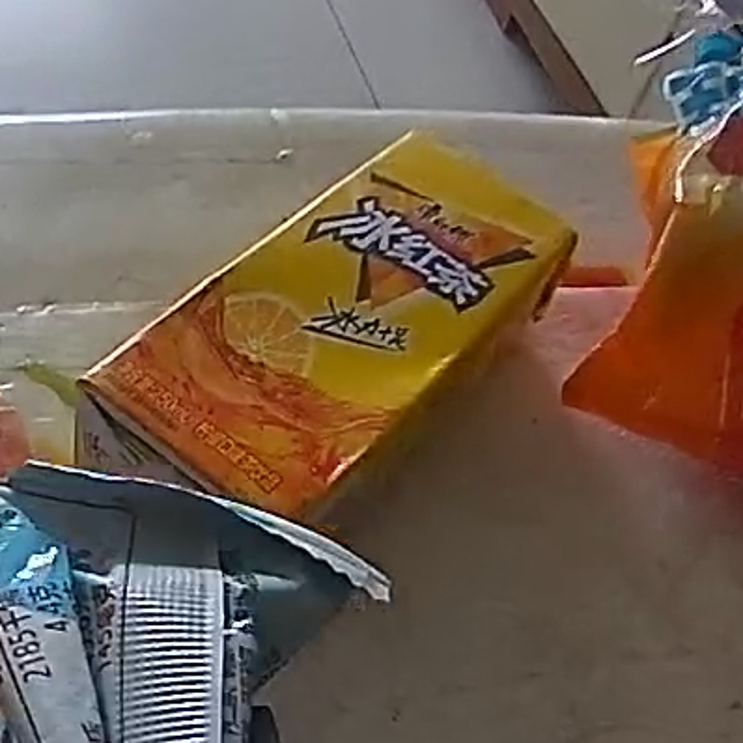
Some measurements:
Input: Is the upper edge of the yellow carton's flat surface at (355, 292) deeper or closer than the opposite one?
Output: Deeper
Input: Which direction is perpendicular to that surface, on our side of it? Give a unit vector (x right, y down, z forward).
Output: [0.22, -0.60, -0.77]
